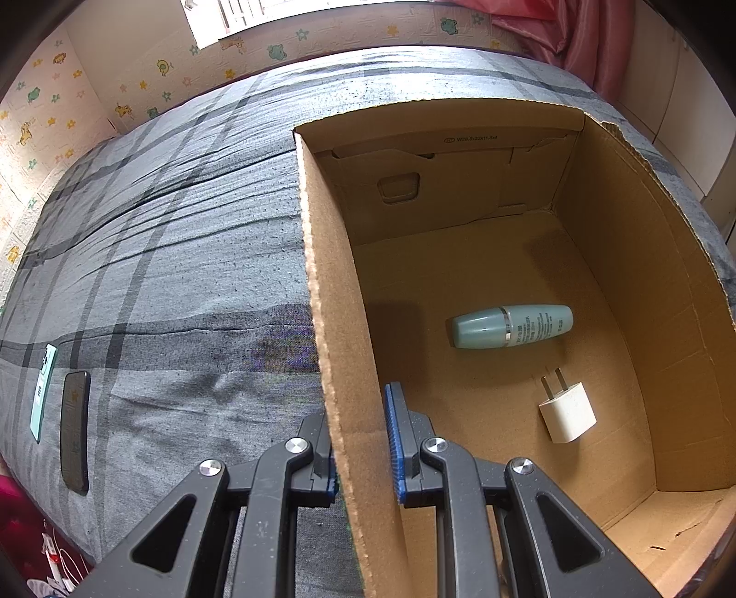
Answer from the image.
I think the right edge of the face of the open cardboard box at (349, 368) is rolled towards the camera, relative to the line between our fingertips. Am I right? no
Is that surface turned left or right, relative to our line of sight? right
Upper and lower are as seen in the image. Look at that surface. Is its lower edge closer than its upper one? yes
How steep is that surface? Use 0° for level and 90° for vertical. 75°
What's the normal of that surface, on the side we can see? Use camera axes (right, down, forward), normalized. [0.92, -0.33, -0.22]
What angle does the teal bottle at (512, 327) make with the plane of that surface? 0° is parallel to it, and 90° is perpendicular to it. 73°
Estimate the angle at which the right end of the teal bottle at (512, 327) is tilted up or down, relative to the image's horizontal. up by 7°
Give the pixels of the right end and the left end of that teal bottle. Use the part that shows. (574, 319) and (449, 334)
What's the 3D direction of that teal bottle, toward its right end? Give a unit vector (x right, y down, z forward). [0.99, -0.10, -0.07]
